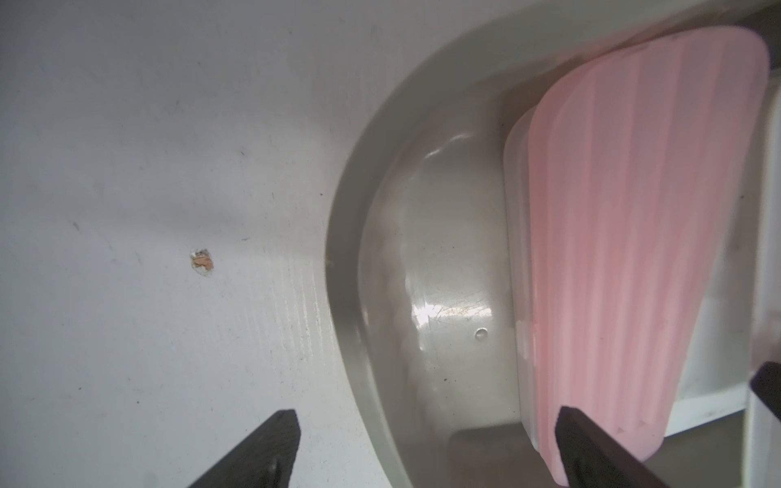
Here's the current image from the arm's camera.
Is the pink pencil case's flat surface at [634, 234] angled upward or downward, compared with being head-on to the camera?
Down

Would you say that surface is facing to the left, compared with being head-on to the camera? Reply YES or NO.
NO

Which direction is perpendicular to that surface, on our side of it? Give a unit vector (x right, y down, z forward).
x=0.11, y=0.36, z=-0.92

